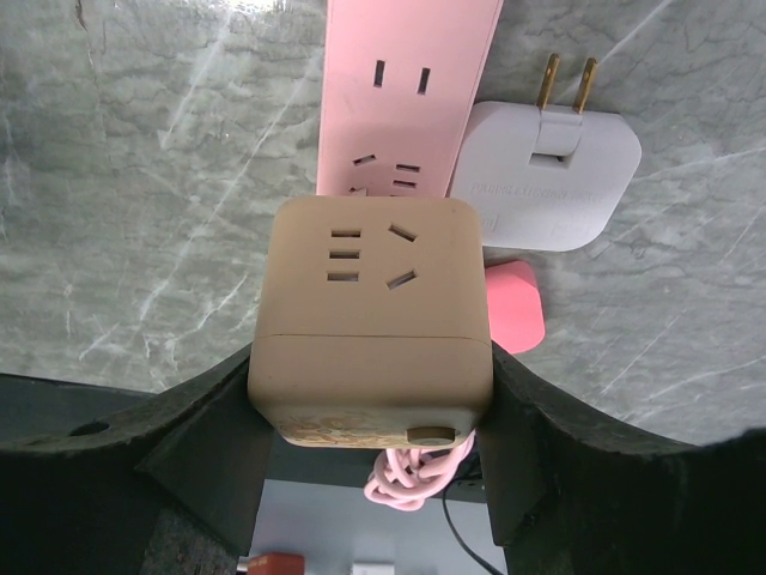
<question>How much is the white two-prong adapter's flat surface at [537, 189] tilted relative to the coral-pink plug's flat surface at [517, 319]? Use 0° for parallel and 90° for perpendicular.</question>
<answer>1 degree</answer>
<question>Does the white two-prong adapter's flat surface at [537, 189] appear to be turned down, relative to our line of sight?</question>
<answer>yes</answer>
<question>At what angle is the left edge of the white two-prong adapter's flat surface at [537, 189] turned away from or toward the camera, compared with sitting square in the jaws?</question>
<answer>toward the camera by 1 degree</answer>
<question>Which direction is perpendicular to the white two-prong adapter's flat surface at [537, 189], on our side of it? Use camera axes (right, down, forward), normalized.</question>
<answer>[0.00, 0.73, -0.69]</answer>
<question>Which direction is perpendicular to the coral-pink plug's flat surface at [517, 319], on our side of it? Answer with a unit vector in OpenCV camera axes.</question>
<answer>[-0.01, 0.71, -0.70]</answer>
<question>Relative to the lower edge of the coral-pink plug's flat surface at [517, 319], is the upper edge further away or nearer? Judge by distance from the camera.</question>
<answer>nearer</answer>
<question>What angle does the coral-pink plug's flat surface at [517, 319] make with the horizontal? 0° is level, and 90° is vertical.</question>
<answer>1 degree</answer>
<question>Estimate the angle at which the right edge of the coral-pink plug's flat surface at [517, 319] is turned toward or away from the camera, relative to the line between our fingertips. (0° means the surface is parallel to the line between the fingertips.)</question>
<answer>0 degrees</answer>
